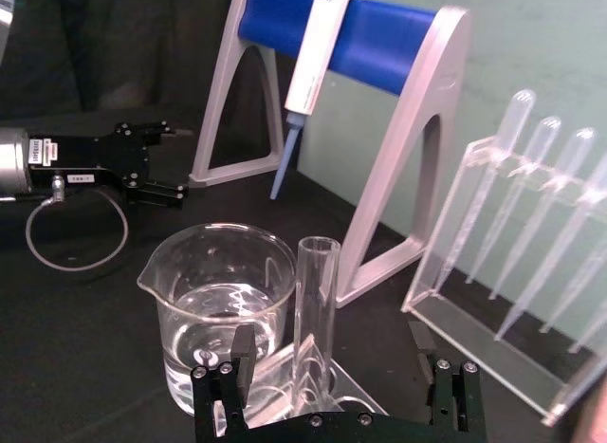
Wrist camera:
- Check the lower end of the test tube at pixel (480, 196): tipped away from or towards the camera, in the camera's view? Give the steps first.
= Ends: lower (436, 291); upper (528, 90)
Axis, upper to lower (right, down, forward): x=-0.14, y=0.82, z=0.55
Result: away from the camera
